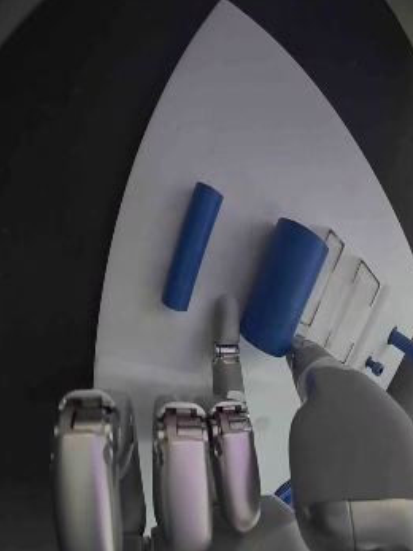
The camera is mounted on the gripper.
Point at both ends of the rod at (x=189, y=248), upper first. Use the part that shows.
(x=211, y=186) and (x=172, y=310)
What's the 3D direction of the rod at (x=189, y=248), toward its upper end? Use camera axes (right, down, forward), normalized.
(0.36, -0.92, -0.13)
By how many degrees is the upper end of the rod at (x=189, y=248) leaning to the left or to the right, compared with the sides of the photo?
17° to the right
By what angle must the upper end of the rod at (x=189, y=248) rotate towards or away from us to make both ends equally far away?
turn it 4° away from us
